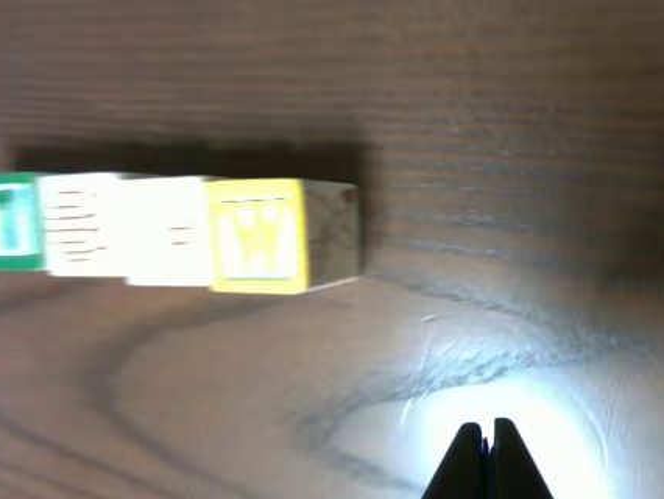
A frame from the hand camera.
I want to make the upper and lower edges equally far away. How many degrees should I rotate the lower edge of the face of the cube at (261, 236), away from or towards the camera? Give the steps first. Normal (right, down, forward): [-0.50, 0.07, -0.86]
Result: Turn it towards the camera by 4 degrees.
